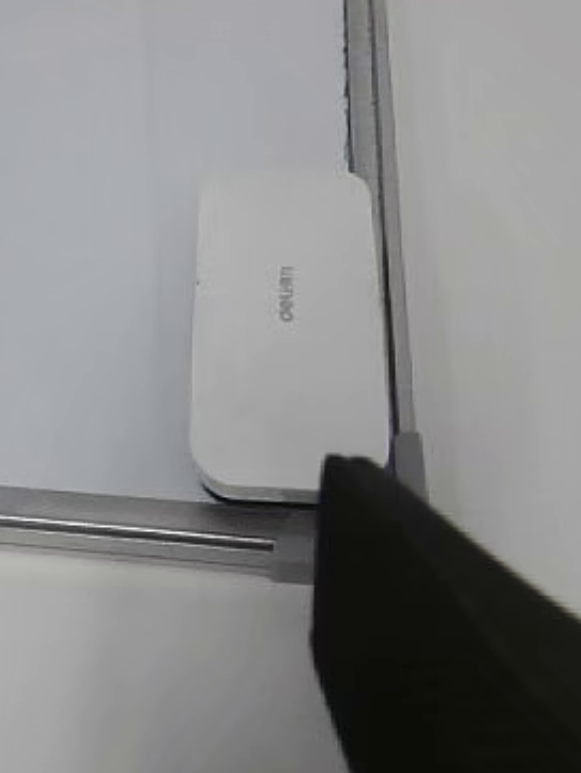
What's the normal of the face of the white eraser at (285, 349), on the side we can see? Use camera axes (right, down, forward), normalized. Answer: [0.07, -0.51, -0.85]
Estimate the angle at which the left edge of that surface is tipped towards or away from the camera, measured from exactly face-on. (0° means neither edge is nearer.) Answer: 5° towards.
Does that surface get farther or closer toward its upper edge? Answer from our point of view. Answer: Farther.
